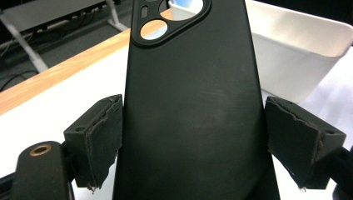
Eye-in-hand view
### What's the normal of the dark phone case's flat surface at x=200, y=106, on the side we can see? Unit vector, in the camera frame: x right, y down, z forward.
(-0.07, -0.23, -0.97)

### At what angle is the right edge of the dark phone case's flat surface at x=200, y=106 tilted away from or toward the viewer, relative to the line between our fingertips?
4 deg toward

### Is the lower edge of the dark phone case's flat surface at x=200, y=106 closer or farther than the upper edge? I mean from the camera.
closer

